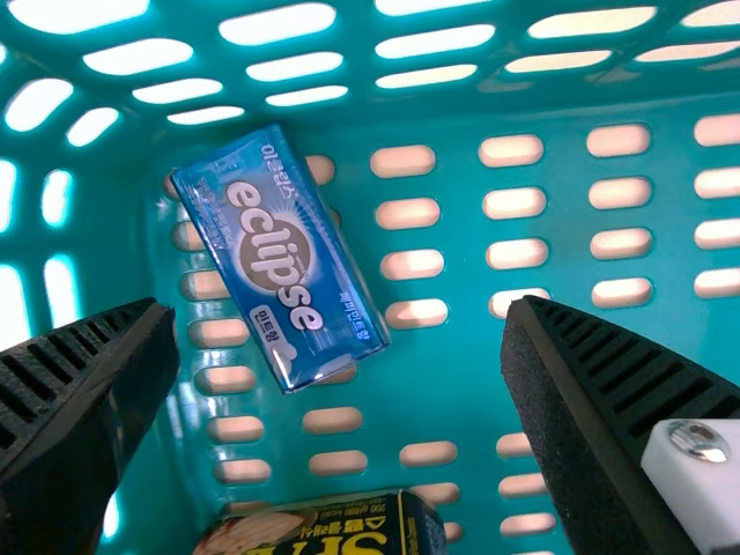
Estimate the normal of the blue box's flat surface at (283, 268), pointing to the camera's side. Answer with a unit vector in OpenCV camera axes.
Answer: [-0.03, 0.16, -0.99]
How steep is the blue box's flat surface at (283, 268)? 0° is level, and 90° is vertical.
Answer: 2 degrees
